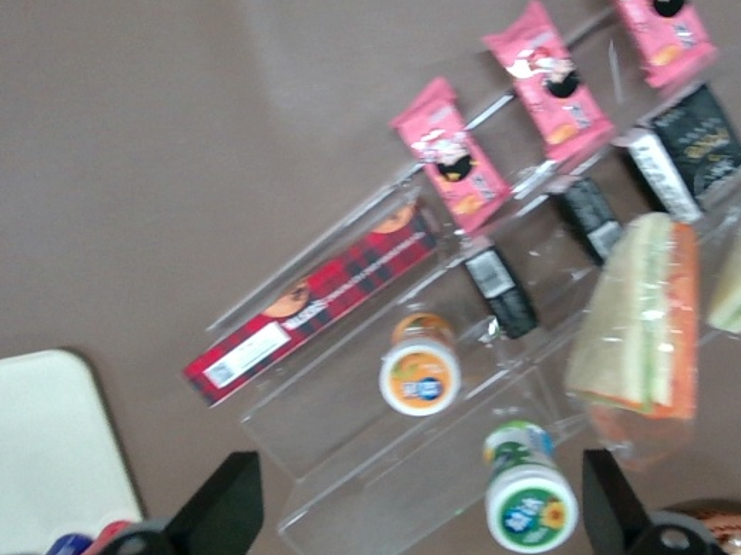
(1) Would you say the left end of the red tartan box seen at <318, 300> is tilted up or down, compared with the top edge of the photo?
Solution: Down
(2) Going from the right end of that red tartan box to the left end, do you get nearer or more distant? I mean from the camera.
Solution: More distant
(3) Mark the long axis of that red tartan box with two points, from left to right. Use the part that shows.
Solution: <195, 388> and <428, 221>
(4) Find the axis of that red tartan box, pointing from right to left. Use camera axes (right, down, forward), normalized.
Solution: (-0.79, 0.57, 0.25)
